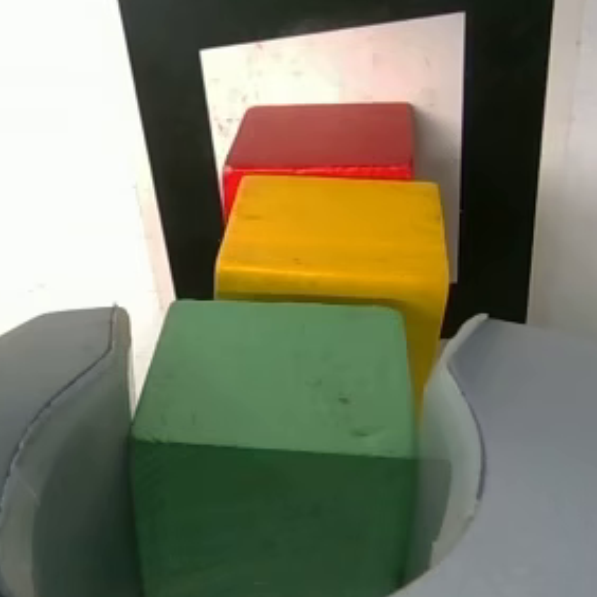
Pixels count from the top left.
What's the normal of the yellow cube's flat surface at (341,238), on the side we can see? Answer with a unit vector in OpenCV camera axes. (0.05, -0.83, -0.55)
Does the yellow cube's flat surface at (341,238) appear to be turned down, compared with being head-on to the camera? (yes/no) no
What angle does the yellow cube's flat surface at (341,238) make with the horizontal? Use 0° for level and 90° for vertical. 88 deg
